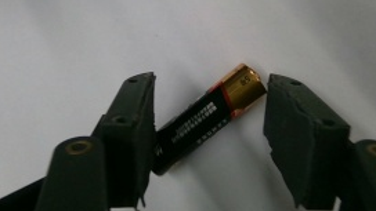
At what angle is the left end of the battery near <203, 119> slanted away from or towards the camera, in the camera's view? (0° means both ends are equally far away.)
1 deg away from the camera
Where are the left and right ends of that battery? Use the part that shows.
<149, 166> and <256, 73>
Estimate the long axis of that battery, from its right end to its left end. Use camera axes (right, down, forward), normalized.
[-0.76, 0.65, 0.03]
